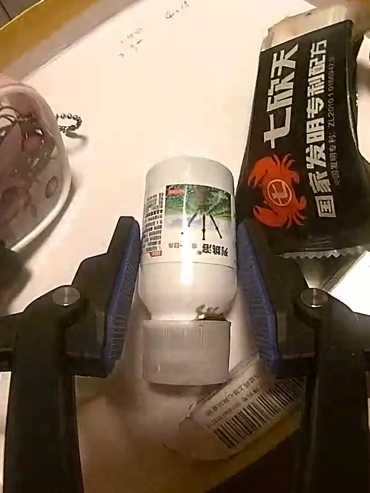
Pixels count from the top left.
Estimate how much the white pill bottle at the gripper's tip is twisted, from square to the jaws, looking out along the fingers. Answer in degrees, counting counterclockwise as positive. -1
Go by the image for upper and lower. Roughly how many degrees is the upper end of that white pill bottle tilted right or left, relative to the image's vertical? Right by 1 degree.
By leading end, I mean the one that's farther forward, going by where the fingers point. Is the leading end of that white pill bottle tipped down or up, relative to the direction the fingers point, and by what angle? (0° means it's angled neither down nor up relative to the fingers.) Up by 51 degrees.
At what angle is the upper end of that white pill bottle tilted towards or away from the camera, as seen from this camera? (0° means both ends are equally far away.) Away from the camera by 2 degrees.
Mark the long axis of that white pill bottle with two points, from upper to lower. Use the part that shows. column 188, row 156 and column 186, row 387
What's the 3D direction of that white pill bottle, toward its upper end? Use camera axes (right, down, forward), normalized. [0.01, -0.99, 0.11]
